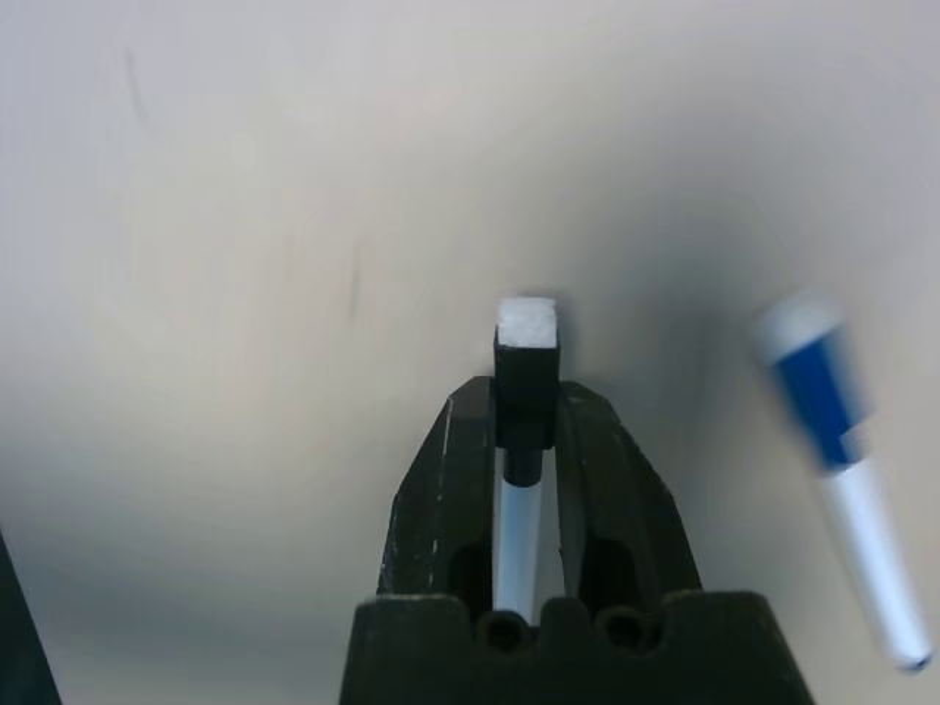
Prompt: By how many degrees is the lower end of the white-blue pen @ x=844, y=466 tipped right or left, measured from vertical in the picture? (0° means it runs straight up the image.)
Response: 18° right

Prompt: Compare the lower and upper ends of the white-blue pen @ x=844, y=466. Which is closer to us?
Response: The upper end

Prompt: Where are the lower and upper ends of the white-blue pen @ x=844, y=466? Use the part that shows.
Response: x=913, y=670 and x=789, y=297

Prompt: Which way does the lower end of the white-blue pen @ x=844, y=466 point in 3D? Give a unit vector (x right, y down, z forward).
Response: (0.45, 0.84, 0.31)

